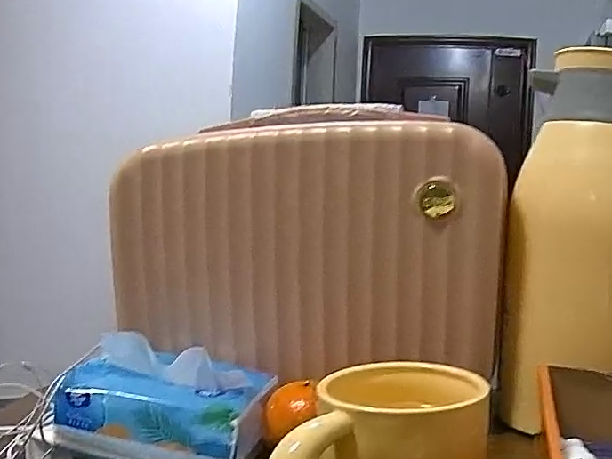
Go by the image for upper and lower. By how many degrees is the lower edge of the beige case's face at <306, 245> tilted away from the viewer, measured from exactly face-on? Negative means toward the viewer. 4
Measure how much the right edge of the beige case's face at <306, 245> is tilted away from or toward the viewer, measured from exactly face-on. toward by 14°
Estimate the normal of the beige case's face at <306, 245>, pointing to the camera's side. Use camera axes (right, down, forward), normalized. (-0.24, 0.05, -0.97)
